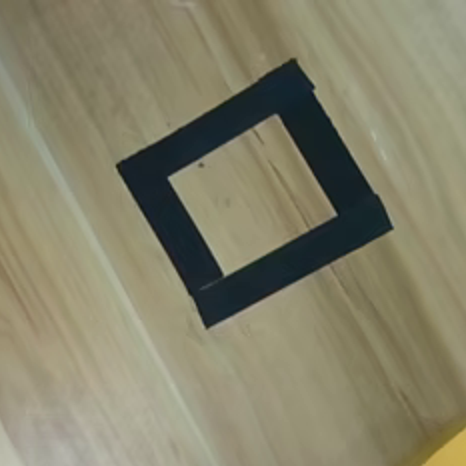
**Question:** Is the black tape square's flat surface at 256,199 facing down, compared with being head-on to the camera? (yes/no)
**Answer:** no

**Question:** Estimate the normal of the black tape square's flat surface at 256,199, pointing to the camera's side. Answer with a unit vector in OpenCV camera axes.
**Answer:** (0.02, -0.31, -0.95)

